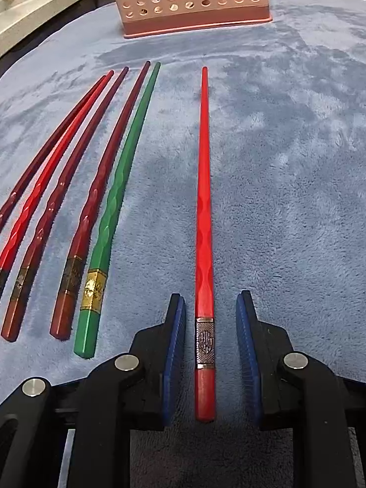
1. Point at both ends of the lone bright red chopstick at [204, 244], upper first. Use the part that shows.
[204, 66] and [205, 422]
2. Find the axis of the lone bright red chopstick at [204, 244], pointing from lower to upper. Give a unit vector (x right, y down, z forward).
[0.04, -0.85, 0.53]
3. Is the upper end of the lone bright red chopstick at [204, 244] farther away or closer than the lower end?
farther away
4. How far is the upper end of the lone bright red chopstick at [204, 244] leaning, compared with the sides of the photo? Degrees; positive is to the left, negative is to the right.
0
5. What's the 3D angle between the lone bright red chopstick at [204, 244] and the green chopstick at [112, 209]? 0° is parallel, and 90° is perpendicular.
2 degrees
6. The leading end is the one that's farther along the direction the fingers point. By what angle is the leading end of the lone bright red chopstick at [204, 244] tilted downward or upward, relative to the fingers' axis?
upward by 40 degrees
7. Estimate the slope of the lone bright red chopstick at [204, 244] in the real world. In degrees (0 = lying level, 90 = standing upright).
1 degree
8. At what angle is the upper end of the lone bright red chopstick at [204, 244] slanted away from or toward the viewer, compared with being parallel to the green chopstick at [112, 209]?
away from the viewer by 1 degree
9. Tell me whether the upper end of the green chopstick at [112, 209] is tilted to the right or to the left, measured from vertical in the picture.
to the right
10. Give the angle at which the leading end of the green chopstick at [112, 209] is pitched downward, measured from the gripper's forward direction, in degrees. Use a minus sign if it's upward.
-41
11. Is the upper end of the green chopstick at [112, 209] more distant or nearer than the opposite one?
more distant
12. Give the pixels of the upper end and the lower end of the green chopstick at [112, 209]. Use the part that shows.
[158, 63] and [83, 358]
